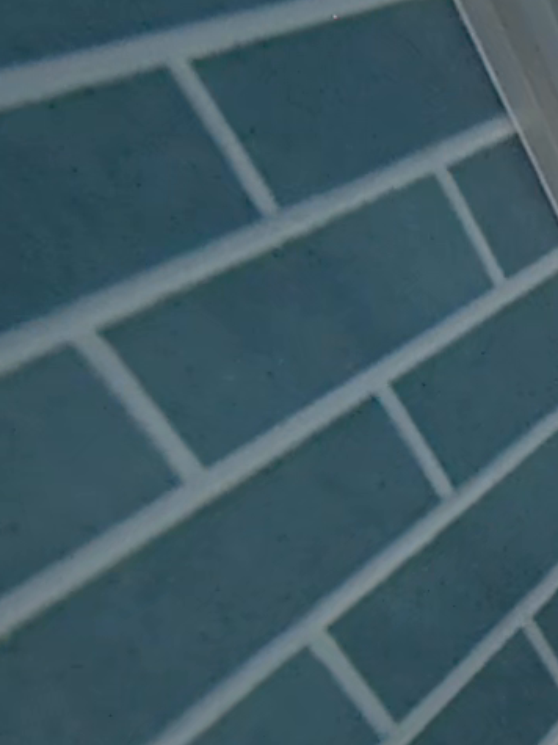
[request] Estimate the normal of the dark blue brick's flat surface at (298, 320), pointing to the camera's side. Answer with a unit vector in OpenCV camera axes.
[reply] [0.67, -0.10, -0.74]
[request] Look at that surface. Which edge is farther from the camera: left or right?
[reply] Right
